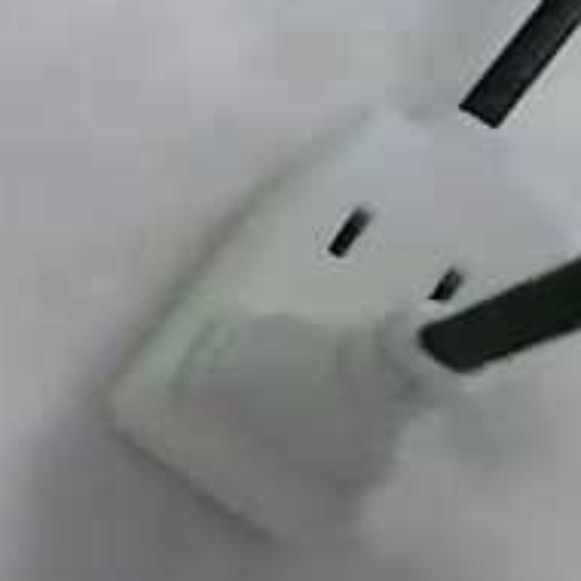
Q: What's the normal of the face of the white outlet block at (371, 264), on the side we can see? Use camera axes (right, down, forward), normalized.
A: (0.38, -0.18, -0.91)
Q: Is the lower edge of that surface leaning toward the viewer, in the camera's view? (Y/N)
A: Y
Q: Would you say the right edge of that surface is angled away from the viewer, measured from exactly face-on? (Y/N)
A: Y
